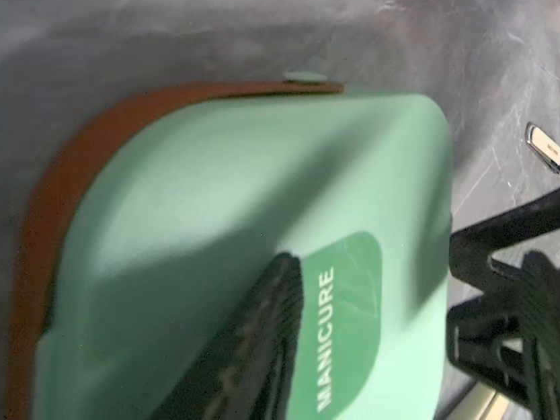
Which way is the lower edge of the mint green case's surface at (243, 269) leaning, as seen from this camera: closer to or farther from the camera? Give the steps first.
Normal (right, down, forward): (0.58, 0.22, -0.78)
Result: Farther
